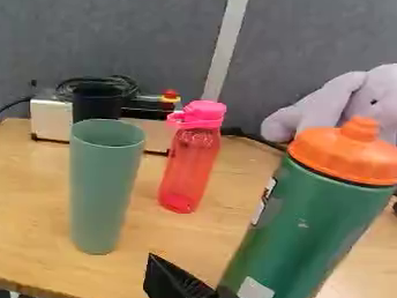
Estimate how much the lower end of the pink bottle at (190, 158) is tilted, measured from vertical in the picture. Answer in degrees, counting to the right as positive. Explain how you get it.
Ends: lower (177, 211); upper (205, 100)
Result: -15
